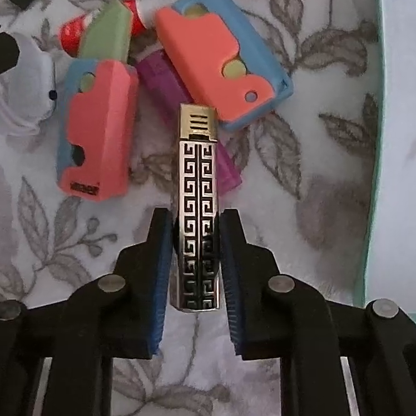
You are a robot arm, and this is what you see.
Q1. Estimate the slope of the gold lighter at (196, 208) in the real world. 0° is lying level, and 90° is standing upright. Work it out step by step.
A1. Ends: upper (198, 104); lower (194, 311)
Axis, lower to upper (right, down, forward): (0.01, -1.00, 0.08)
Up: (-0.29, 0.03, -0.96)
Result: 6°

